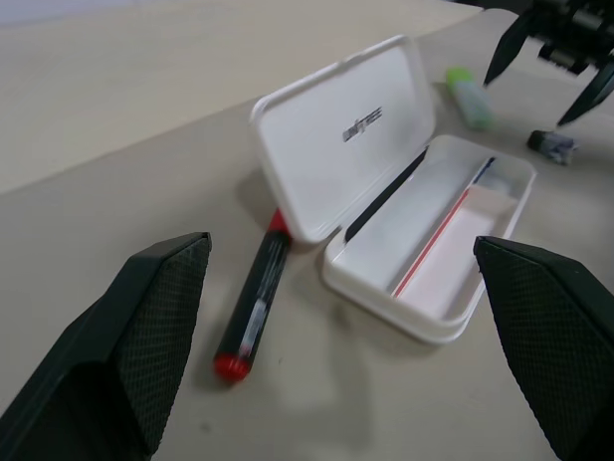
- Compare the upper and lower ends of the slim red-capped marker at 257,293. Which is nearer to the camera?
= lower
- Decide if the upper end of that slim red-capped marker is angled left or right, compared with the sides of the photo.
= right
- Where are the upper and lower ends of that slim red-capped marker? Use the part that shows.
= 286,213 and 225,381
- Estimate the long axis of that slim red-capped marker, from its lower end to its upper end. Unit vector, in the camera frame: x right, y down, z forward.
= x=0.19, y=-0.66, z=0.73
